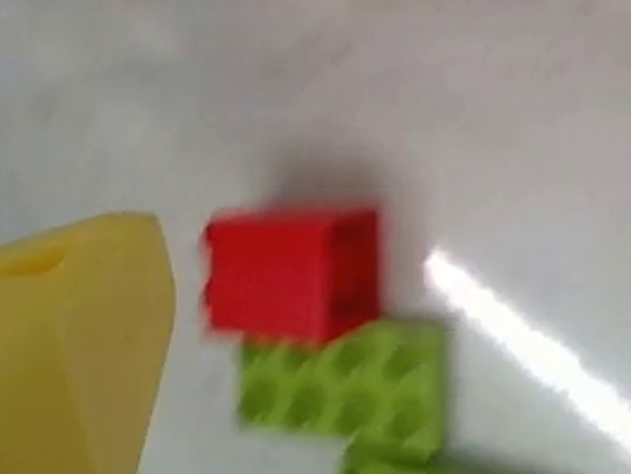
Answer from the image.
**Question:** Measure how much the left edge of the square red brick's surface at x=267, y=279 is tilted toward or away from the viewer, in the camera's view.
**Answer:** 35° away.

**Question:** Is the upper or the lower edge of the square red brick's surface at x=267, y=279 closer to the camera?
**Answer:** Upper.

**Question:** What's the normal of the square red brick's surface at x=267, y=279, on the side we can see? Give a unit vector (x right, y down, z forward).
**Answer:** [-0.53, 0.17, -0.83]

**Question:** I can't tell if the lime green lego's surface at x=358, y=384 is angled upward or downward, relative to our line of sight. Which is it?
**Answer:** Down.

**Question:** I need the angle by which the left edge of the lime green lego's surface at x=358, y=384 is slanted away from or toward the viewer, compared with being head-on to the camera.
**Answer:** 29° away.

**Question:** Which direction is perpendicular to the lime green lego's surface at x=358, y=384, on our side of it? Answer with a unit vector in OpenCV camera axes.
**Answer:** [-0.51, 0.18, -0.84]

